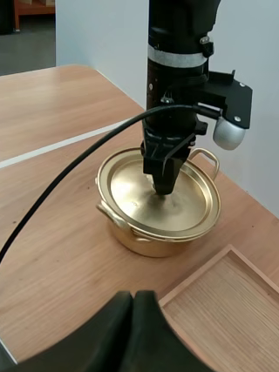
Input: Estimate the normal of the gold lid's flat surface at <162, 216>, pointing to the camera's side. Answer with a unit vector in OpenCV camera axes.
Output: [0.23, -0.71, -0.66]
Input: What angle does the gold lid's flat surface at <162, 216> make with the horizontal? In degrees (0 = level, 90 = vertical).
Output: 2°
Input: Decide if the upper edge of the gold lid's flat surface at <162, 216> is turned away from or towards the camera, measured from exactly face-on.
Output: away
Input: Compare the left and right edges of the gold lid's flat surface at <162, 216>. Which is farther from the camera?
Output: right
